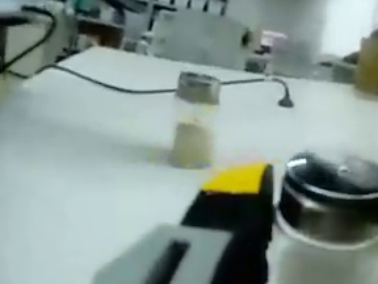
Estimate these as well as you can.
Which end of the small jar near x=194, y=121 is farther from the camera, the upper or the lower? lower
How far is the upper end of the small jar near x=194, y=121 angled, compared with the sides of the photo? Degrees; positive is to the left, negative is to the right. -5
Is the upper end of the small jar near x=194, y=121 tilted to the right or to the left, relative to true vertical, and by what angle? 0 degrees
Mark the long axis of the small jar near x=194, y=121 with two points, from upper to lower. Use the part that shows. x=200, y=74 and x=191, y=169
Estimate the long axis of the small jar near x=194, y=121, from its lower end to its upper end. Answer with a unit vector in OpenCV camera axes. (0.10, -0.94, -0.34)
